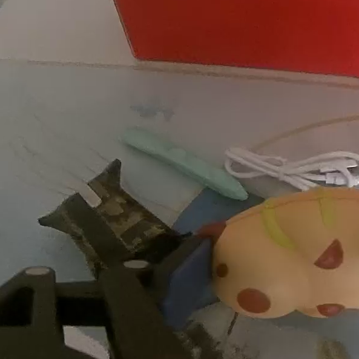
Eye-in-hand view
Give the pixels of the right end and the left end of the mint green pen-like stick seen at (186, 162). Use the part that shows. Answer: (248, 196) and (125, 128)
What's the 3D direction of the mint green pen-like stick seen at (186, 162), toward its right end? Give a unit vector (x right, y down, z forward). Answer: (0.69, 0.39, -0.61)
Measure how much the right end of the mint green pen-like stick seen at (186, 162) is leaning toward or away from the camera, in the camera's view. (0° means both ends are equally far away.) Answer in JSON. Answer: {"direction": "toward", "degrees": 39}
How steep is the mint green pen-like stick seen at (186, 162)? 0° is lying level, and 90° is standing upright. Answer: 2°
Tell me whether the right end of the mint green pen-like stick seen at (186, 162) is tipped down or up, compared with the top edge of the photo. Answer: down
